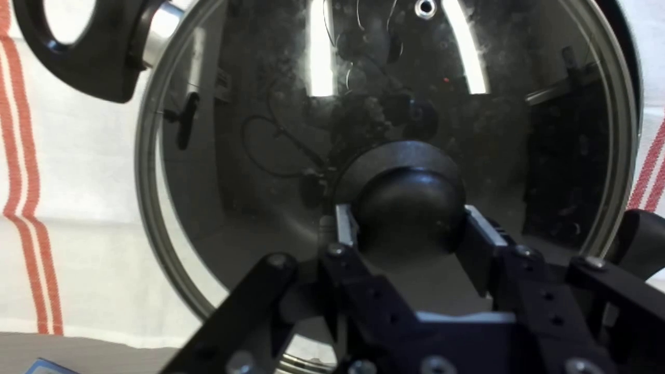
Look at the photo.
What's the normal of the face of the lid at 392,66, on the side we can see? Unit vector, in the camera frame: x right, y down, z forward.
[0.01, 0.26, -0.97]

